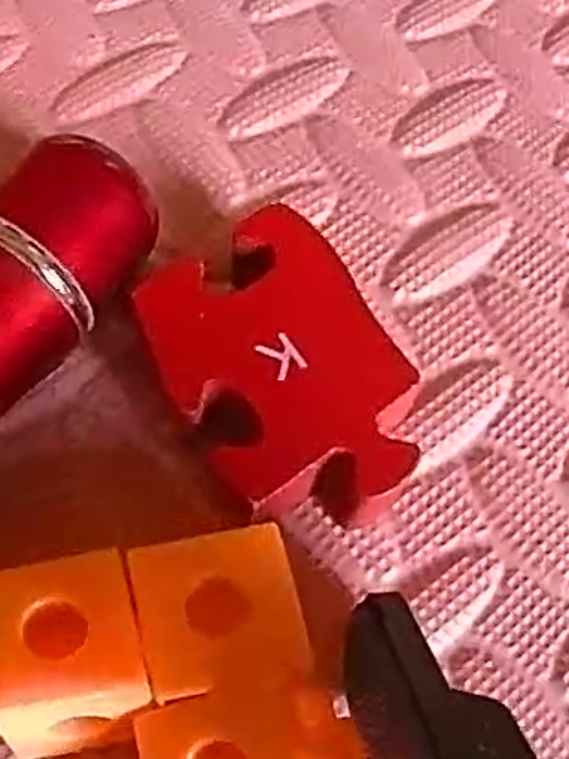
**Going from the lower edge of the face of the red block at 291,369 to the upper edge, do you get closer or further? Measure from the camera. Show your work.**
Normal (right, down, forward): x=0.11, y=-0.40, z=-0.91
Result: Further.

